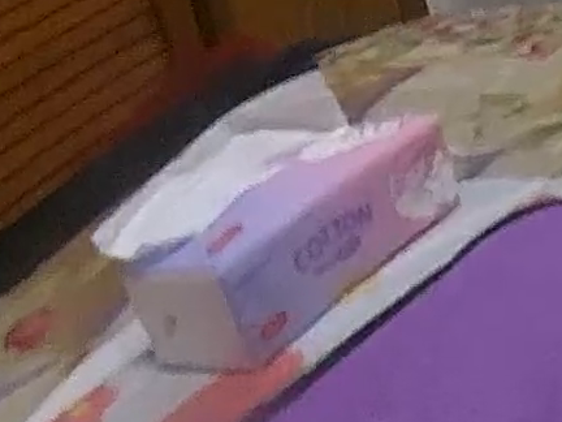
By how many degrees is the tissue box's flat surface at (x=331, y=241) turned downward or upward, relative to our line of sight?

2 degrees downward

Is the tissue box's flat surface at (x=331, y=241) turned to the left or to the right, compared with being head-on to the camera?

to the right

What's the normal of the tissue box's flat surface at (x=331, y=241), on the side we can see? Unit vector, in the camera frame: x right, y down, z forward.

x=0.62, y=-0.01, z=-0.78

